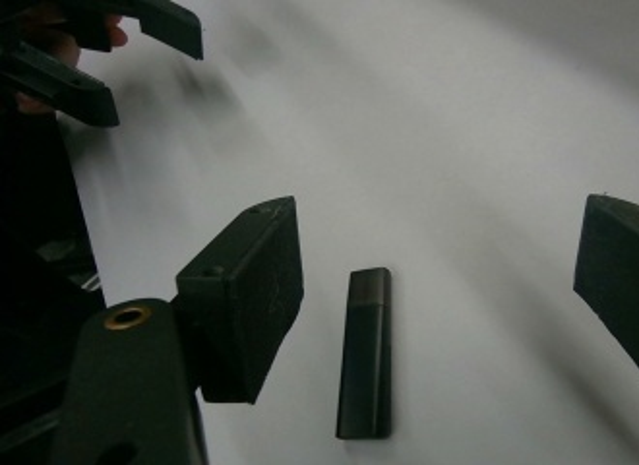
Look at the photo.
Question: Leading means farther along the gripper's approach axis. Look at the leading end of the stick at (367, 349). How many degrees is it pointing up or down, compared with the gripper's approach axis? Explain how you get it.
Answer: Ends: upper (372, 267); lower (361, 439)
Axis, lower to upper (right, down, forward): x=0.11, y=-0.89, z=0.44
Fingers: x=0.20, y=-0.30, z=0.94
Result: up by 46 degrees

